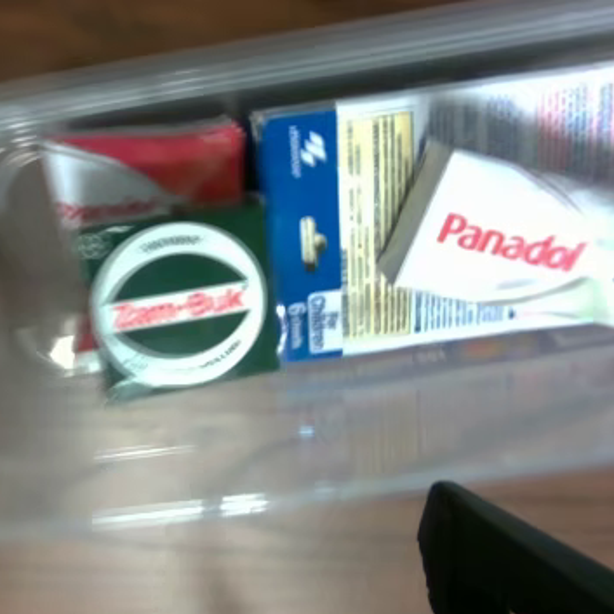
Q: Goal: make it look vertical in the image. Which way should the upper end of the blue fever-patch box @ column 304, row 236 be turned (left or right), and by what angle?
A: Turn it right by 5°
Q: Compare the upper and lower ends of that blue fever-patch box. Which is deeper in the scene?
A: The lower end
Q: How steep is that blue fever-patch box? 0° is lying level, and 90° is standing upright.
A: 1°
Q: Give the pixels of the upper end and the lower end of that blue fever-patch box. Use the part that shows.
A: column 292, row 107 and column 315, row 359
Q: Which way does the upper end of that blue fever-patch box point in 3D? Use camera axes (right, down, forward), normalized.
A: [-0.08, -0.93, -0.35]
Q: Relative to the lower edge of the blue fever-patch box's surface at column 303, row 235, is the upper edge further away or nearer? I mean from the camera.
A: Nearer
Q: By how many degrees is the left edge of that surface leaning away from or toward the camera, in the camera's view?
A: Toward the camera by 16°
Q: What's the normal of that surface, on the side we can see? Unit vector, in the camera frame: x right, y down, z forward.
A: [0.27, 0.31, -0.91]
